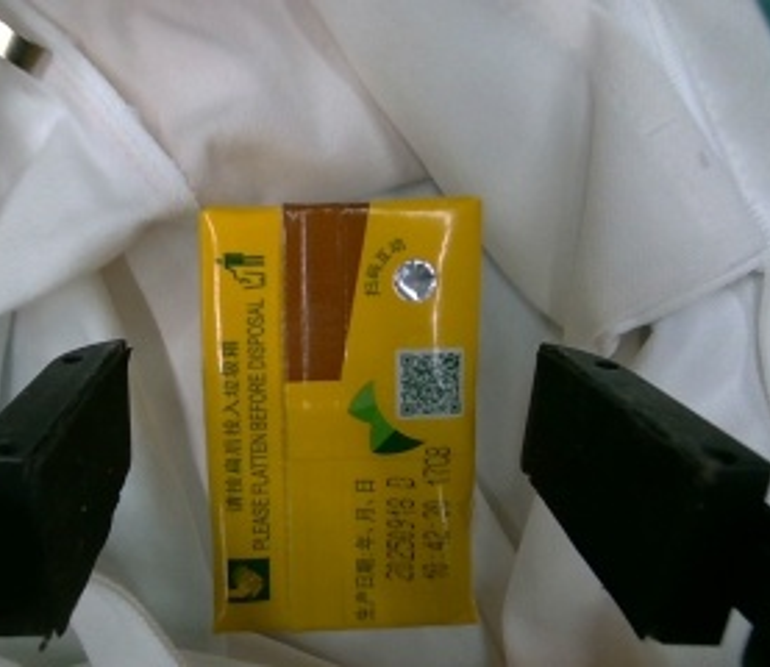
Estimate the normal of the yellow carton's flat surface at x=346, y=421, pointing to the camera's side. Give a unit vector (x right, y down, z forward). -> x=0.20, y=0.08, z=-0.98
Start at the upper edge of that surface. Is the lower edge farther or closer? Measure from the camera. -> Farther.
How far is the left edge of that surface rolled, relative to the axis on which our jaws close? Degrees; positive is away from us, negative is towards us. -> 0
